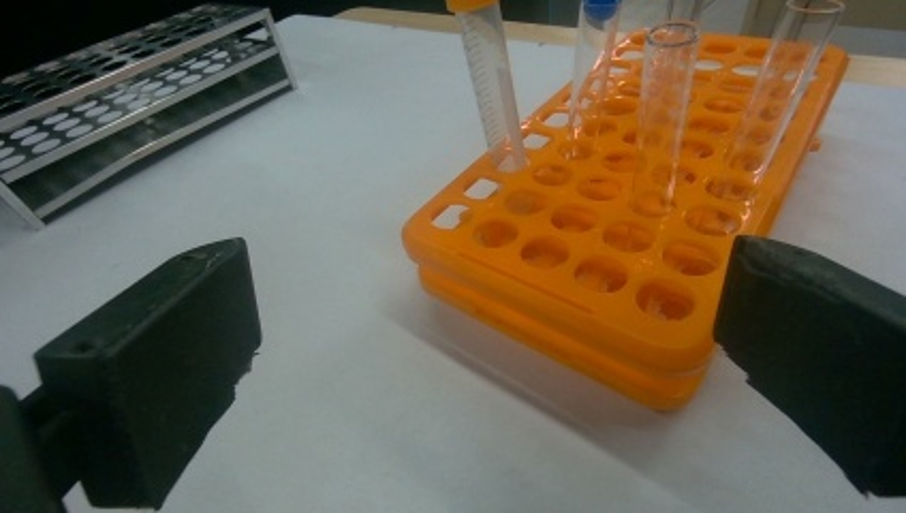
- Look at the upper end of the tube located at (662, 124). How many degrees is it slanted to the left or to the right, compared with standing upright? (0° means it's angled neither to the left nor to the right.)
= left by 2°
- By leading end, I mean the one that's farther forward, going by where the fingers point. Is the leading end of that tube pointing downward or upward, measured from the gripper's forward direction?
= down
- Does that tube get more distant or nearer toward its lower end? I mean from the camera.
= more distant
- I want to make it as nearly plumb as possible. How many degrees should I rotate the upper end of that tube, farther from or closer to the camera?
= turn it farther from the camera by 5°
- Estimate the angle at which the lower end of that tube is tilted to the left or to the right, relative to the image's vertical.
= left by 8°
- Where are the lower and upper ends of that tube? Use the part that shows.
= (649, 216) and (676, 21)
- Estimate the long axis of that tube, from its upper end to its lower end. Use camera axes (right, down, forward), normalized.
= [0.21, 0.65, 0.73]
